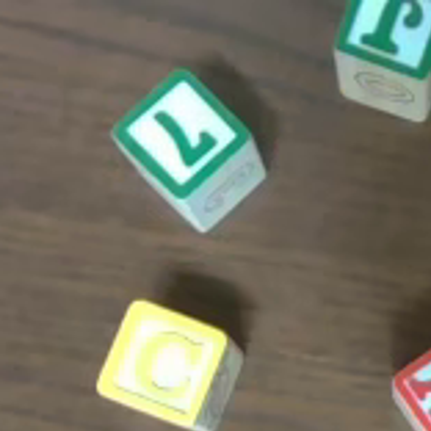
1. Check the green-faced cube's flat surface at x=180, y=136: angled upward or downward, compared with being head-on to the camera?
Up
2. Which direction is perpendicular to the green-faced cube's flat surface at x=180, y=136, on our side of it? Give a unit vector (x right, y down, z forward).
(-0.19, -0.28, -0.94)
